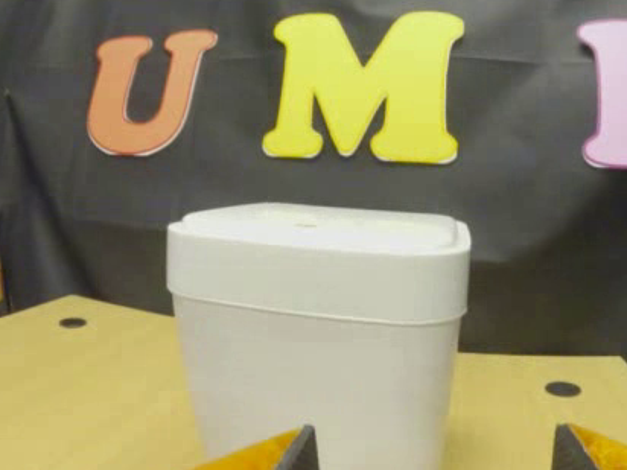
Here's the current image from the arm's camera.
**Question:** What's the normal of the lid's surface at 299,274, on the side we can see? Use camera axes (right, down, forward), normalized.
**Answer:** (-0.30, 0.14, -0.94)

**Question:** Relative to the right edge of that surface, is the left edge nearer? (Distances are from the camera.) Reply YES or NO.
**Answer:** NO

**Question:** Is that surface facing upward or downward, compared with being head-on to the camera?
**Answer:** Downward

